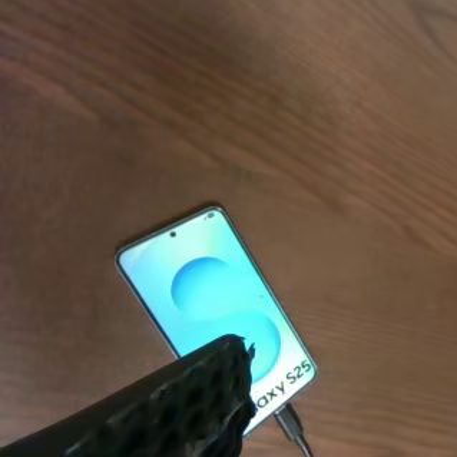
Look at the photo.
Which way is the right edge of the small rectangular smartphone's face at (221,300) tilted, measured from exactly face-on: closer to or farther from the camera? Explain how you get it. Normal (right, down, forward): [0.24, -0.09, -0.97]
Result: farther from the camera
